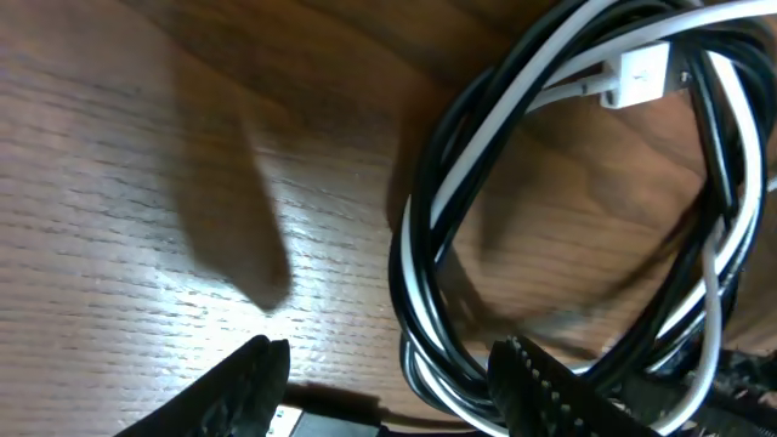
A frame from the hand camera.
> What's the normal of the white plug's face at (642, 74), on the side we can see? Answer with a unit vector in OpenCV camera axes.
(0.26, 0.51, -0.82)
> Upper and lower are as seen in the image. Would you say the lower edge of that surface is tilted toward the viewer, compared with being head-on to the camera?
Nope
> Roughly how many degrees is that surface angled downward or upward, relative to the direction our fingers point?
Down by 6°
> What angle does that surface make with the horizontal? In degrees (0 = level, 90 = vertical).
5°
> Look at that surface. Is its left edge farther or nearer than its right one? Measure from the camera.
Nearer
